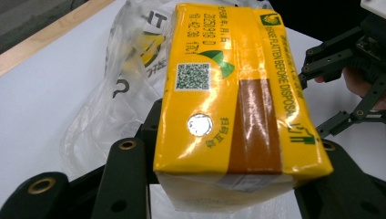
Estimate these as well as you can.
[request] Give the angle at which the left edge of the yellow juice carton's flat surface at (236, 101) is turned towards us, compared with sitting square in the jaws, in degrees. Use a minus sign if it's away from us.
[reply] 0
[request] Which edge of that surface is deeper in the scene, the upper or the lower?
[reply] the upper edge
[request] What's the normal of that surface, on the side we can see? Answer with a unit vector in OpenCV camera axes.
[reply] (0.01, -0.47, -0.88)
